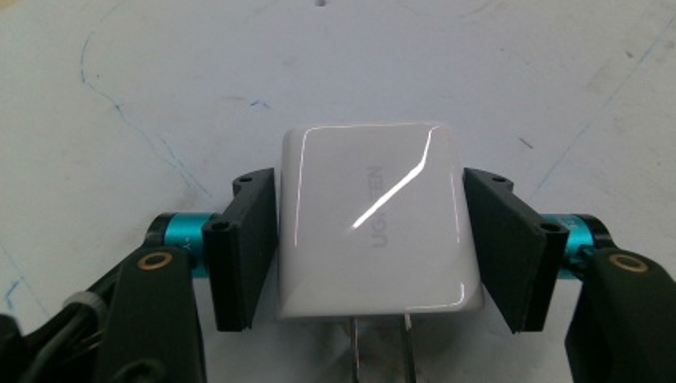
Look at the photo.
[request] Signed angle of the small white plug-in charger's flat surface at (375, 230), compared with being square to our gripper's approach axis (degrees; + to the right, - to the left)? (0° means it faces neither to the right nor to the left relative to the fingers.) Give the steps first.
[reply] Normal (right, down, forward): x=0.00, y=-0.36, z=-0.93
Fingers: x=0.00, y=-0.30, z=0.95
Result: 0
